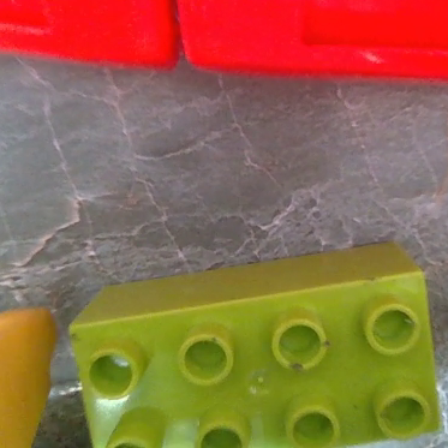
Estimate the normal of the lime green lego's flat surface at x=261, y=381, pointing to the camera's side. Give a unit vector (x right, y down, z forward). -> (-0.09, 0.23, -0.97)
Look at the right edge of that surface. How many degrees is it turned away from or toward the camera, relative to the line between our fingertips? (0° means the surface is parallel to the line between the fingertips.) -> away by 2 degrees
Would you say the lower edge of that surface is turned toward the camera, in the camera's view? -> no
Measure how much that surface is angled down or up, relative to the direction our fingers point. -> up by 21 degrees
